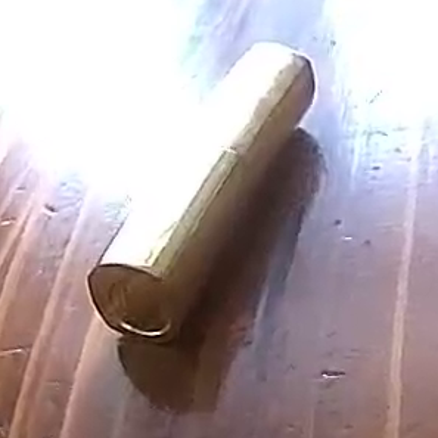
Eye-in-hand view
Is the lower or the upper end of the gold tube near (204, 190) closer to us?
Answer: Lower
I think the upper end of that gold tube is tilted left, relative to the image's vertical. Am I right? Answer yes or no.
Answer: No
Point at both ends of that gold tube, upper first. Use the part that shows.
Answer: (299, 52) and (119, 335)
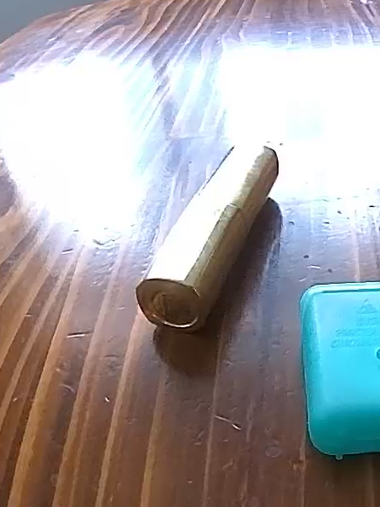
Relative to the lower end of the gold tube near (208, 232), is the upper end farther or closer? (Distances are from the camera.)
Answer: Farther
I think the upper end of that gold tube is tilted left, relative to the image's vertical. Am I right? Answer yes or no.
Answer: No
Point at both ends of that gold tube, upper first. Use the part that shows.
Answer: (262, 143) and (157, 324)
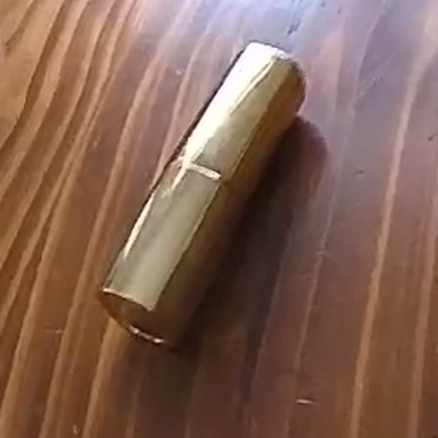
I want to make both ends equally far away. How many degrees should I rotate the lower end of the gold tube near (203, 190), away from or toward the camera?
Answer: Turn it 27 degrees away from the camera
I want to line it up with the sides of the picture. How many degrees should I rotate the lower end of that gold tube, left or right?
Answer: Turn it 29 degrees right
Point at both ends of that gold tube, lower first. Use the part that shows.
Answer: (129, 331) and (285, 53)
